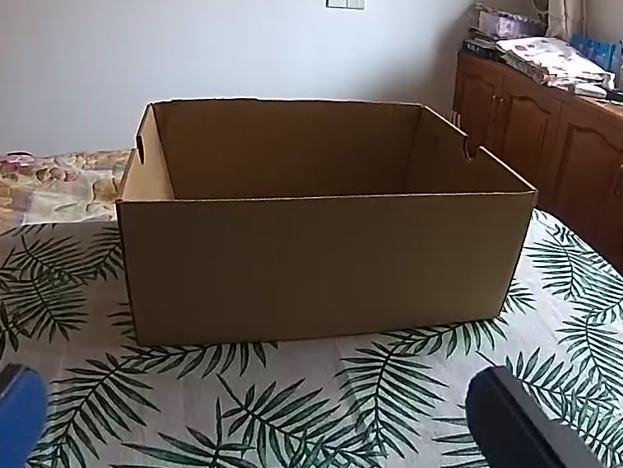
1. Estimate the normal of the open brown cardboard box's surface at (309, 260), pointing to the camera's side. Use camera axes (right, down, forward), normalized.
[0.20, 0.53, -0.82]
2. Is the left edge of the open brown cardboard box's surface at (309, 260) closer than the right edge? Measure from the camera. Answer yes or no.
yes
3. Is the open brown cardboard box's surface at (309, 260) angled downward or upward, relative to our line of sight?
down
